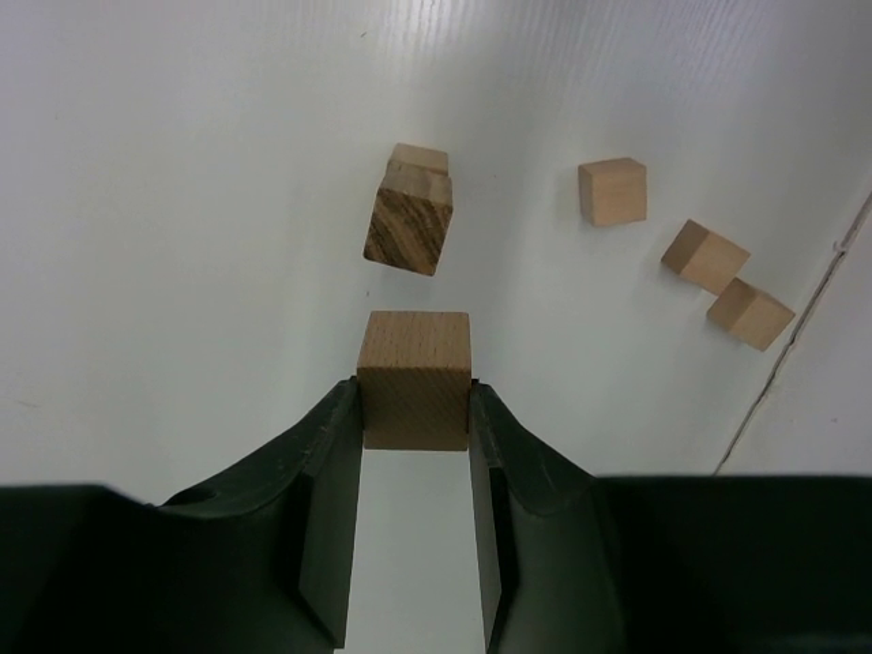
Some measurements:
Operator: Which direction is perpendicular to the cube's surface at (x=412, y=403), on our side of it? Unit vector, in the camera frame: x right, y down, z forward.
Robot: (-0.02, 0.50, -0.87)
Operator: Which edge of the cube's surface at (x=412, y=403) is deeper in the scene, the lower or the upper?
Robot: lower
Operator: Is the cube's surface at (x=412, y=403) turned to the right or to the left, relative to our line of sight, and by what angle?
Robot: 4 degrees left
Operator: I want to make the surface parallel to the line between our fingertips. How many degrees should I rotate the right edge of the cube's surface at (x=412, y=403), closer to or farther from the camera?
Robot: turn it 1 degree farther from the camera
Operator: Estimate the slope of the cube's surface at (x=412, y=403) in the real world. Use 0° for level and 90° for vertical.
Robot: 3 degrees
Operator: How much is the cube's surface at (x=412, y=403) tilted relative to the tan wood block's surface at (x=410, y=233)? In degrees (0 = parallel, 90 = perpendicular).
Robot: 6 degrees
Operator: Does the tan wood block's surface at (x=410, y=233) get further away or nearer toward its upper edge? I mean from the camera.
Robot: nearer
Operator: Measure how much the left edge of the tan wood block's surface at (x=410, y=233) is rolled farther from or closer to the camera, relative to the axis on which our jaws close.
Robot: 0 degrees
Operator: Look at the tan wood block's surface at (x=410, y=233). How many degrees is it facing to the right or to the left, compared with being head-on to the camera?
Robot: 3 degrees left
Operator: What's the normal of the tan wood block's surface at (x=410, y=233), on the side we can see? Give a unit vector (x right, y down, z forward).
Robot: (-0.01, 0.41, -0.91)
